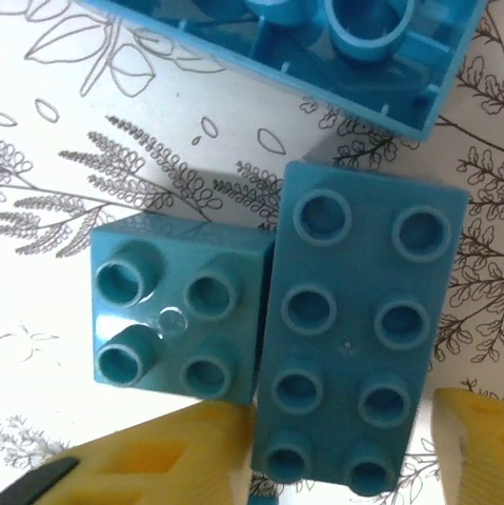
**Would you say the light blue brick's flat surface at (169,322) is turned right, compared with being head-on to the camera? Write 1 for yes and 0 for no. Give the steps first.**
Normal (right, down, forward): x=-0.23, y=0.20, z=-0.95
Result: 0

